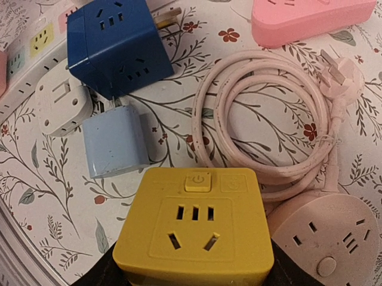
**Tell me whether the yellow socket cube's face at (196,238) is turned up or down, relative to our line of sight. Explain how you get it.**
Normal (right, down, forward): x=-0.02, y=-0.81, z=-0.58
Result: up

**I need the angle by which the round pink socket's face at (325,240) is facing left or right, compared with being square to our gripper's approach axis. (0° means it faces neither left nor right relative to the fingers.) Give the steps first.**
Normal (right, down, forward): x=-0.12, y=-0.16, z=-0.98
Fingers: x=0.00, y=-0.43, z=0.90
Result: 8 degrees left

